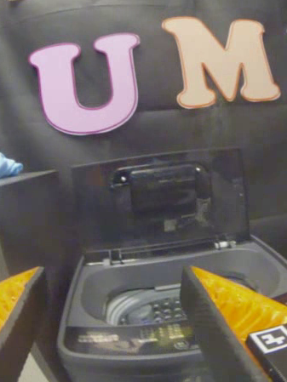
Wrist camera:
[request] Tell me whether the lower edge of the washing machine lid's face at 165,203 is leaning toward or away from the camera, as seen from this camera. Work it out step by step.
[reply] Normal (right, down, forward): x=0.03, y=0.19, z=-0.98
Result: Away from the camera.
